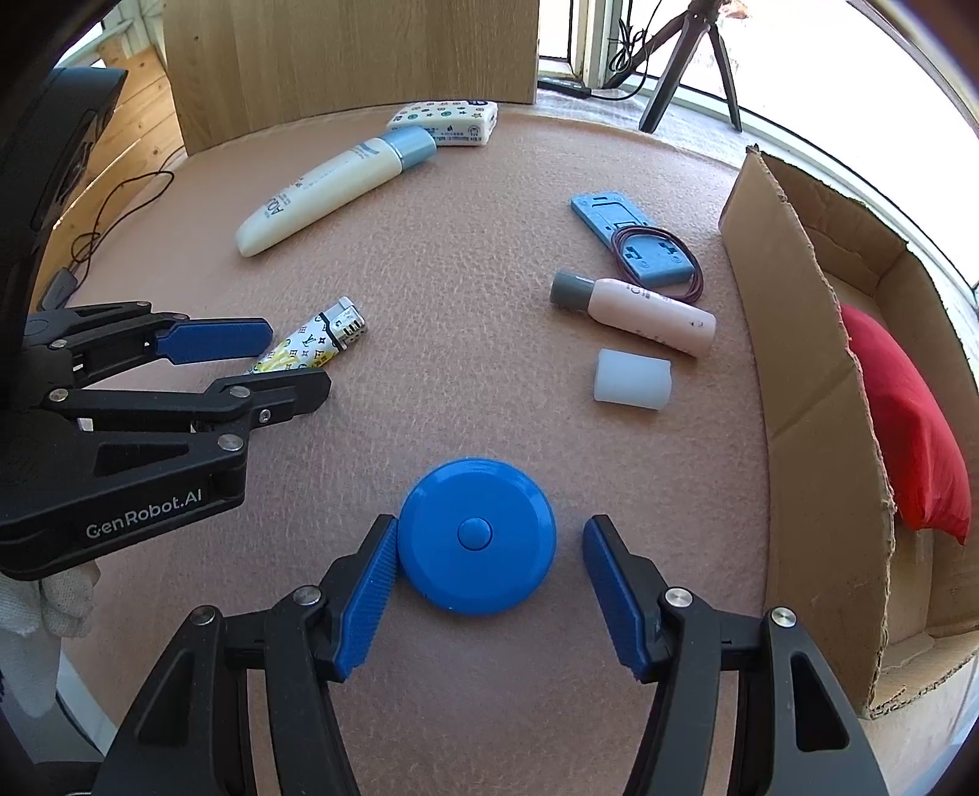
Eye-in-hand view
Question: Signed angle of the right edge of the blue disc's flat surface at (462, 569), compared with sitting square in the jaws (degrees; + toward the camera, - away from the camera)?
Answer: 3

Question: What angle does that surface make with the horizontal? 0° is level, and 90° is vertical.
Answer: 7°.

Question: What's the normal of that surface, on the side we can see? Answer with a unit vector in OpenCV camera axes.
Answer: x=-0.05, y=-0.34, z=-0.94

